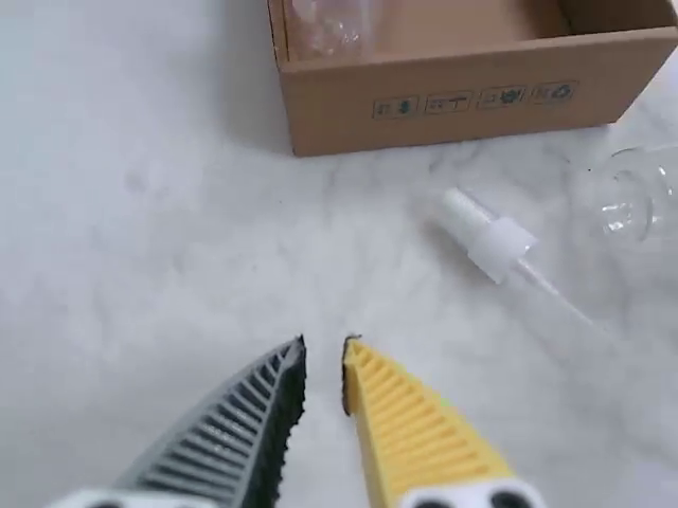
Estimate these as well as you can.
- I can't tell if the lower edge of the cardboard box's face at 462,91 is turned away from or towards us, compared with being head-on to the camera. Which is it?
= Away
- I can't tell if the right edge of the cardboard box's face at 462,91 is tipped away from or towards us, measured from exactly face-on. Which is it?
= Away
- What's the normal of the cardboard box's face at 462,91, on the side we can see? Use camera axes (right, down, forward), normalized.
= [0.14, 0.87, -0.47]
